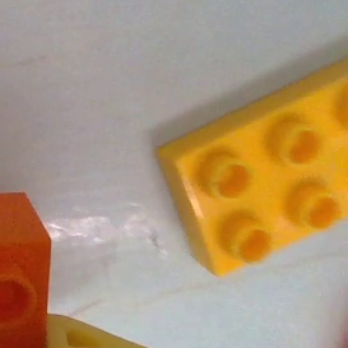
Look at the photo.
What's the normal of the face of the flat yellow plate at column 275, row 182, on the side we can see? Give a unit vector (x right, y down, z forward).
[0.44, 0.23, -0.87]
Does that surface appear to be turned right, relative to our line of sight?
Yes
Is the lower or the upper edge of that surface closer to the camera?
The upper edge
